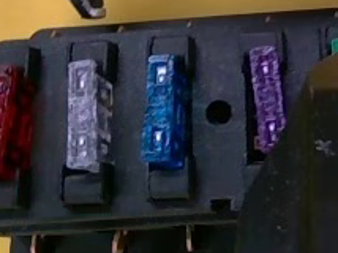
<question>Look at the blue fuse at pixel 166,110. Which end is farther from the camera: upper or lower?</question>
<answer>Upper.</answer>
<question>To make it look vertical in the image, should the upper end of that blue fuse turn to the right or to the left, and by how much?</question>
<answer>Turn it left by 3°.</answer>
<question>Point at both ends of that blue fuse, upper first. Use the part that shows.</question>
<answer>169,54 and 164,168</answer>
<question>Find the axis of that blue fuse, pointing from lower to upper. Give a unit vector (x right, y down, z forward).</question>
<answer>x=0.03, y=-0.96, z=0.29</answer>
